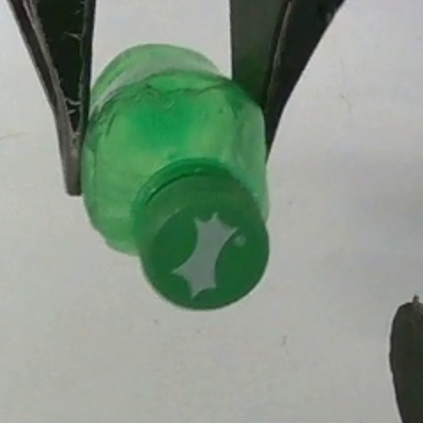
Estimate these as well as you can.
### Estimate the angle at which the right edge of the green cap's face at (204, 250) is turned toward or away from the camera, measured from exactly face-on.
7 degrees away from the camera

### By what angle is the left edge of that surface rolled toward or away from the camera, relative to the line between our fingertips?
5 degrees toward the camera

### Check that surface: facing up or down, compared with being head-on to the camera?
down

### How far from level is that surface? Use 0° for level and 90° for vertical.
41 degrees

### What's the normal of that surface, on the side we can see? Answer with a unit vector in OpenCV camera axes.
[0.12, 0.34, -0.93]

